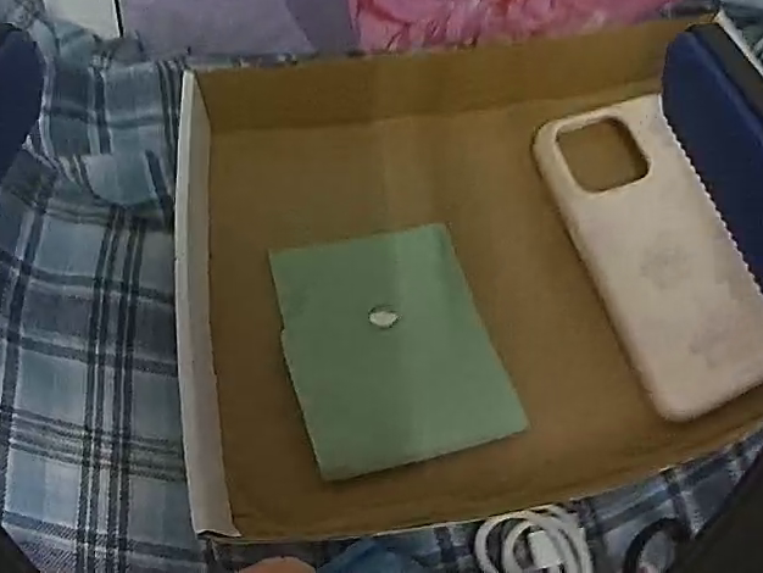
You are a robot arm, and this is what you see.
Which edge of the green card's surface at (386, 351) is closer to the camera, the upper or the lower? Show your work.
Normal (right, down, forward): x=0.06, y=-0.47, z=-0.88
Result: the lower edge

